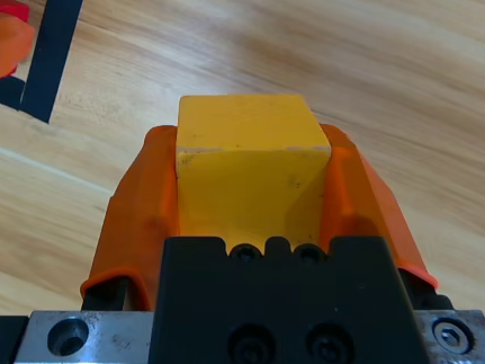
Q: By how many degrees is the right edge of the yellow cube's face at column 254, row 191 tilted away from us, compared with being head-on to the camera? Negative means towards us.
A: 6
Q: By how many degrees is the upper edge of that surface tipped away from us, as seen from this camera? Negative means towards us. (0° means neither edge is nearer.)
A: -36
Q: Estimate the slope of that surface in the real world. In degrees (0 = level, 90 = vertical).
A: 12 degrees
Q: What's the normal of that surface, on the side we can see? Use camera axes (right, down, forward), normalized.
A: [0.06, 0.56, -0.82]
